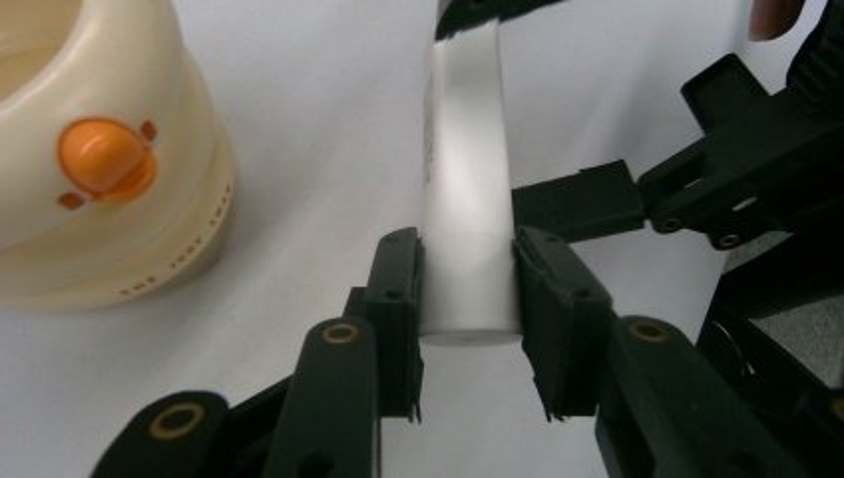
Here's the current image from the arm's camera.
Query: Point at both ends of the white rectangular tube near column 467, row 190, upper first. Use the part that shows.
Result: column 465, row 24 and column 468, row 345
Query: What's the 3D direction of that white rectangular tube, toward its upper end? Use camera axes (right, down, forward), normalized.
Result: x=0.03, y=-0.94, z=0.35
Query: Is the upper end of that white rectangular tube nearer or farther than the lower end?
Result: Farther.
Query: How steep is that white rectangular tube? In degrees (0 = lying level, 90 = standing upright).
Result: 2 degrees.
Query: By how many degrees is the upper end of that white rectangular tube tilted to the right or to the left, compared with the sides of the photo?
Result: 1 degree left.
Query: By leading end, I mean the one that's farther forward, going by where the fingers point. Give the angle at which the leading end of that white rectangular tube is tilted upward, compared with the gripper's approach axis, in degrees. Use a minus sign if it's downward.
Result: 52
